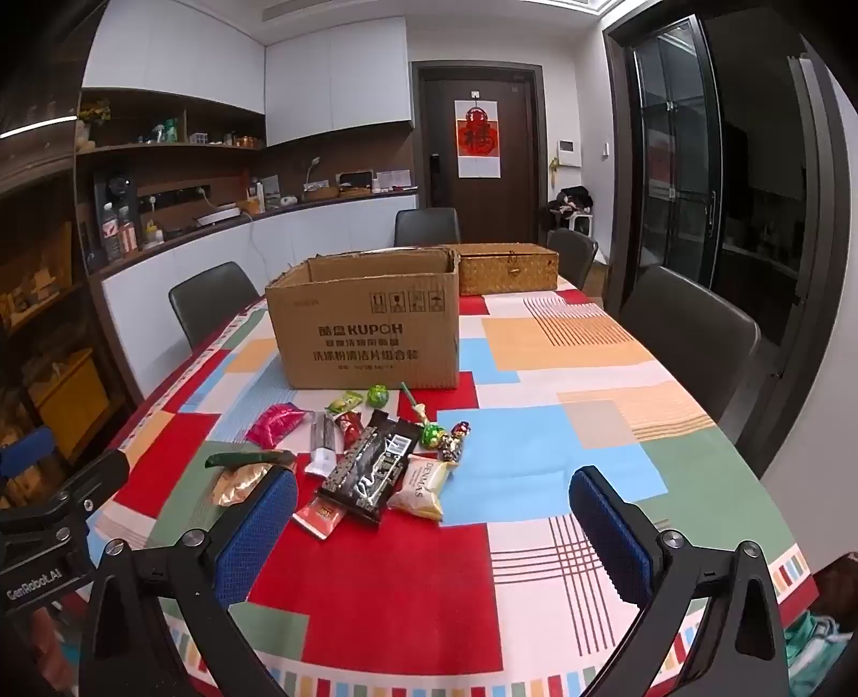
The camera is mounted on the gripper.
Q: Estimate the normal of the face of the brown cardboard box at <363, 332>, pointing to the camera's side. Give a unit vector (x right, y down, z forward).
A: [-0.07, 0.50, -0.87]
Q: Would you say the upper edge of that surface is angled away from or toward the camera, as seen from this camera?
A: toward
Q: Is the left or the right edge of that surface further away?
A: left
